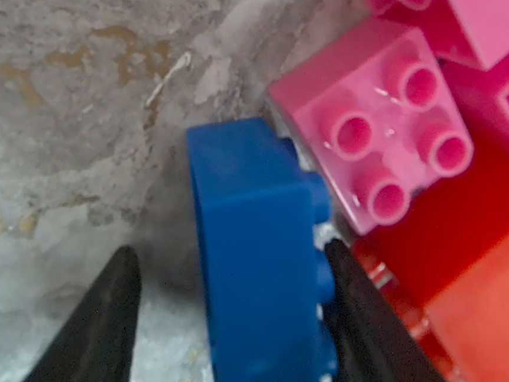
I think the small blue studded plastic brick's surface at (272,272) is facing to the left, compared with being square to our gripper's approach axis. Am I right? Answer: no
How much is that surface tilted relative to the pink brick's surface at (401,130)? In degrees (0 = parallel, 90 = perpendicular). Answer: 3 deg
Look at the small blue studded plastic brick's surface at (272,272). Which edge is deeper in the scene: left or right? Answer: the right edge
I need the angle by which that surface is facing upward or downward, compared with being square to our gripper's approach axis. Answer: 18 deg upward
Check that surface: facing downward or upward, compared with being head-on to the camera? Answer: downward
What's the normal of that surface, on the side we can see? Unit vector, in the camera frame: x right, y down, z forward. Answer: [0.27, 0.47, -0.84]
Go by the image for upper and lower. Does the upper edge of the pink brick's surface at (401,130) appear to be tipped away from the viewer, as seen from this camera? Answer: no
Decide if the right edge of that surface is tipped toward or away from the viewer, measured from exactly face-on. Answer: away from the viewer
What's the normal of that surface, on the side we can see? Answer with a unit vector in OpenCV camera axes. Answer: [0.22, 0.49, -0.84]
